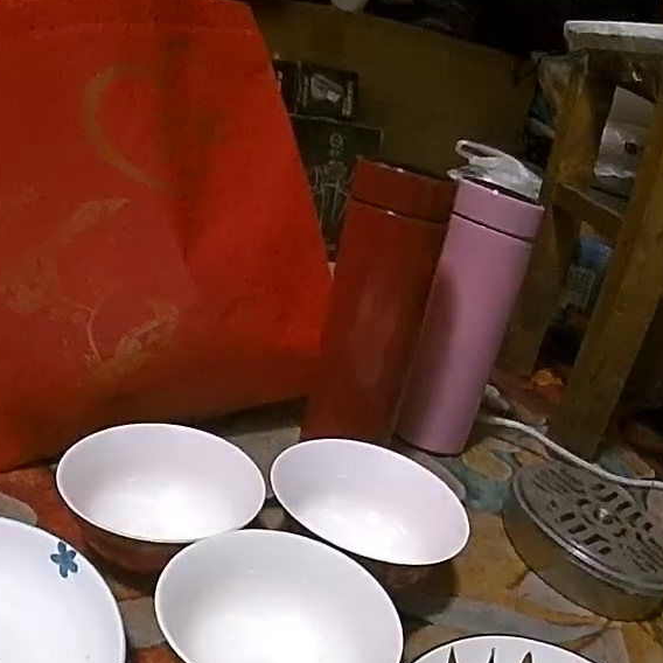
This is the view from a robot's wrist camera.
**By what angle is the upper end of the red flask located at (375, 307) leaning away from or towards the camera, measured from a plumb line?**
1 degree towards

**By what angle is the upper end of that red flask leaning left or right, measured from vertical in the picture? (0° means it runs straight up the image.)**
13 degrees right

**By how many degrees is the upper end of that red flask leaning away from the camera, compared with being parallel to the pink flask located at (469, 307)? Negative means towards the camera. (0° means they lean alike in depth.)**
-3

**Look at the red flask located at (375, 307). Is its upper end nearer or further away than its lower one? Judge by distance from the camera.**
nearer

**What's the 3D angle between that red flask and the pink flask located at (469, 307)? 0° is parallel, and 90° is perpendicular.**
3 degrees

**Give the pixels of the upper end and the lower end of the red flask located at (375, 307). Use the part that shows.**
(406, 167) and (340, 449)

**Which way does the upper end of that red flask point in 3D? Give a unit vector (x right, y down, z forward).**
x=0.20, y=-0.91, z=-0.37

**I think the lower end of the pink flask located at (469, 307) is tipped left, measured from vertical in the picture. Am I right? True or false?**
true

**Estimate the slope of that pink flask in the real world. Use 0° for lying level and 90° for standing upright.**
89 degrees

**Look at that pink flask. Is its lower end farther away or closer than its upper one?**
farther away

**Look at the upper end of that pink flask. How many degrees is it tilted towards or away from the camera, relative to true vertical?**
1 degree away

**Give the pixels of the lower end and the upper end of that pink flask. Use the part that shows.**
(422, 450) and (509, 165)

